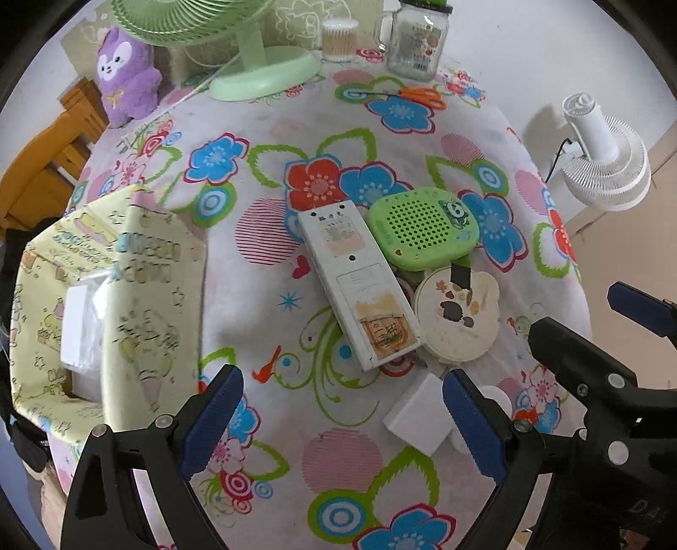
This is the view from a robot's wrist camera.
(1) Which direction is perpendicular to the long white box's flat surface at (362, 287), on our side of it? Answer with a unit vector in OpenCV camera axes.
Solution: [0.08, -0.44, -0.89]
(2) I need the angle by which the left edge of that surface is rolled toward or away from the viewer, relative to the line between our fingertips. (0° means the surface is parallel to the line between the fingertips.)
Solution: 4° toward.
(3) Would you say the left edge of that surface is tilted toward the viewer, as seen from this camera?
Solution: Yes.
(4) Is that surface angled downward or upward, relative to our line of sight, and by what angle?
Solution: 24° up.
